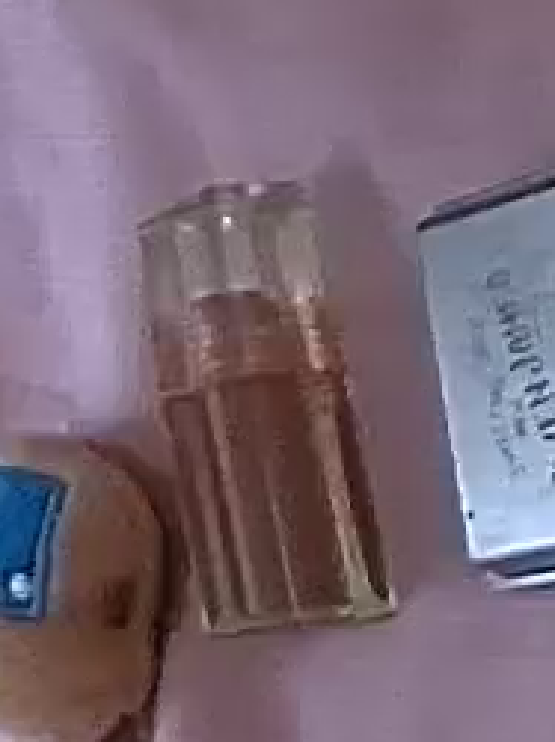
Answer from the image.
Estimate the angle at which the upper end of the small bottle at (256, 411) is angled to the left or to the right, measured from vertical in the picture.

To the left by 13 degrees

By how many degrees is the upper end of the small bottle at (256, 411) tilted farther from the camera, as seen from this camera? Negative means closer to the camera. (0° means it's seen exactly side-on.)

7

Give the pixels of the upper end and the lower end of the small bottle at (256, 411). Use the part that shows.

(209, 189) and (309, 629)

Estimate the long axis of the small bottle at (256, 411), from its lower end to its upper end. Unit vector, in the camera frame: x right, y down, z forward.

(-0.18, -0.97, 0.14)

